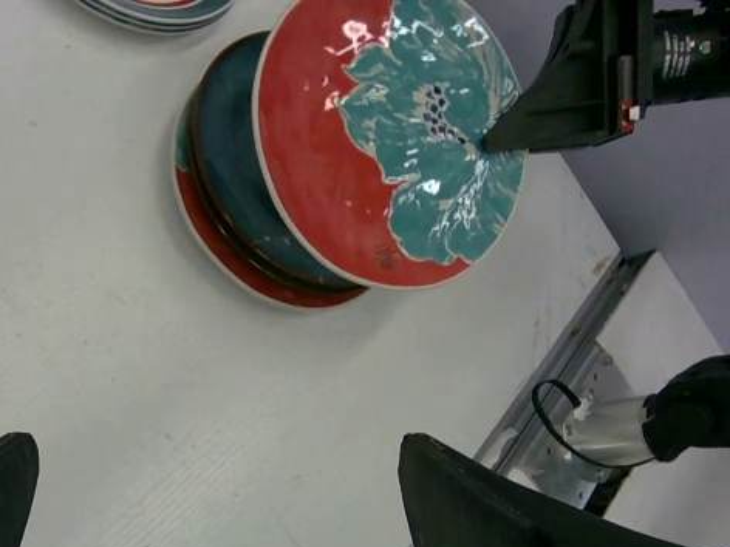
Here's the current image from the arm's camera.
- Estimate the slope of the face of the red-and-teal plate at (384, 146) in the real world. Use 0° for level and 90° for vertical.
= 15 degrees
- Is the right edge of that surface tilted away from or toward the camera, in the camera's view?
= away
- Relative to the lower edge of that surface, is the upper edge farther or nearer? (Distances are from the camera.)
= farther
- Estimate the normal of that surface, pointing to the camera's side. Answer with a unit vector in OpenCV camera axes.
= (0.49, -0.10, -0.86)
